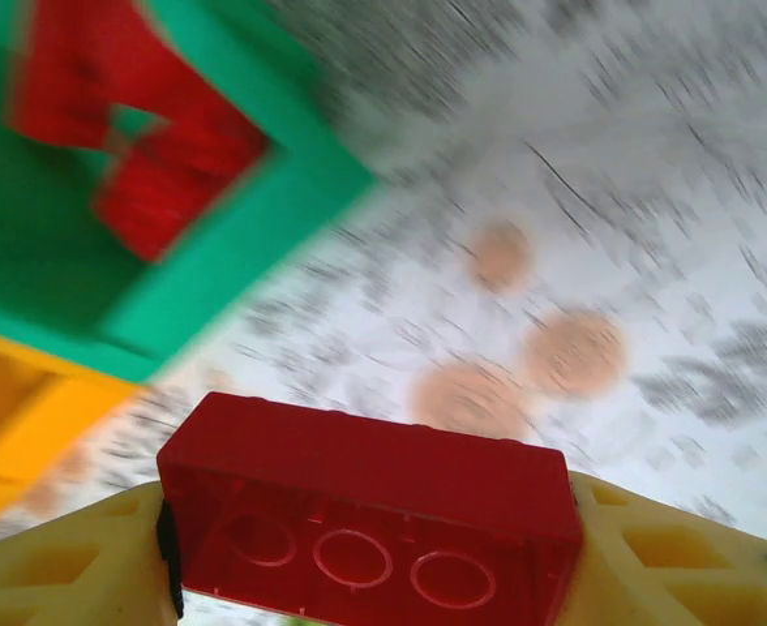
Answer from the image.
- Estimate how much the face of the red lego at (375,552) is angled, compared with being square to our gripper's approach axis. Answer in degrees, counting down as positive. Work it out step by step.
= Normal (right, down, forward): [-0.16, 0.37, -0.91]
Fingers: [-0.06, -0.42, 0.90]
Result: -3
